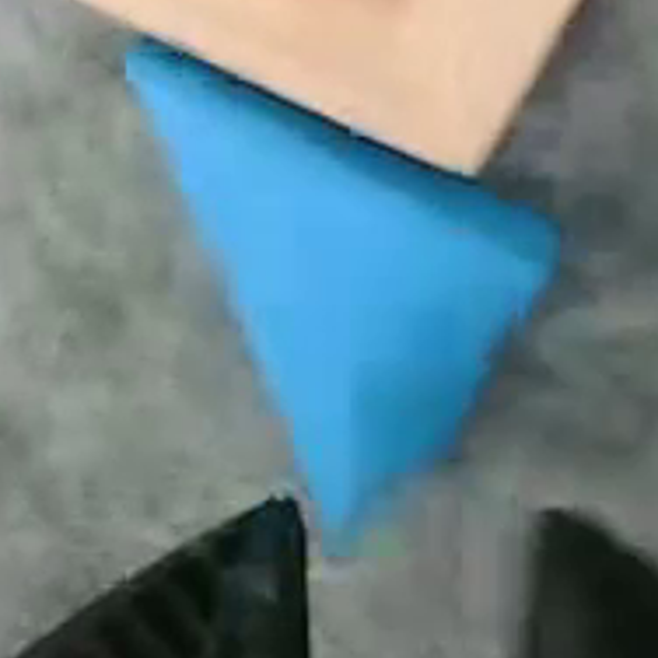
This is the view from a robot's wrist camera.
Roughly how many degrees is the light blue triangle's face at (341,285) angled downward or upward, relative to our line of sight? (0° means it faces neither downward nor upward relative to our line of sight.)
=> down by 32 deg
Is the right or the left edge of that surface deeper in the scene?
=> left
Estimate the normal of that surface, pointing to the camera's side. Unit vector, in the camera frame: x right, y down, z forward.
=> [-0.16, 0.55, -0.82]
